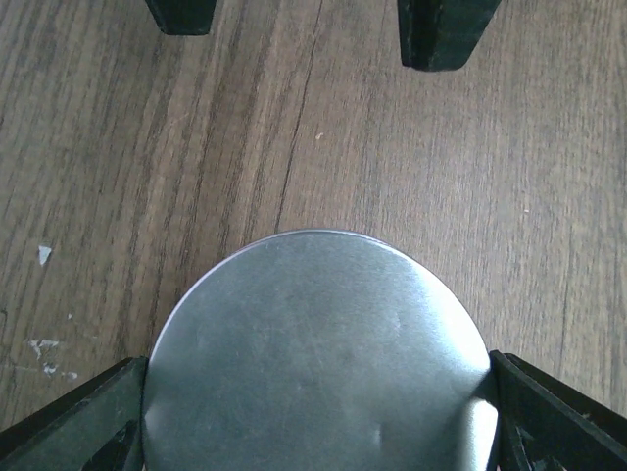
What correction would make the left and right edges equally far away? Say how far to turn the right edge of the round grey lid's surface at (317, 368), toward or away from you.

turn it away from me by 2 degrees

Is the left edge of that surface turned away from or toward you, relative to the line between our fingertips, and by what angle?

away by 1 degree

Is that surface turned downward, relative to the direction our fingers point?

no

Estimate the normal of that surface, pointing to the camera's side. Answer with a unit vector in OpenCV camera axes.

(-0.04, -0.16, -0.99)

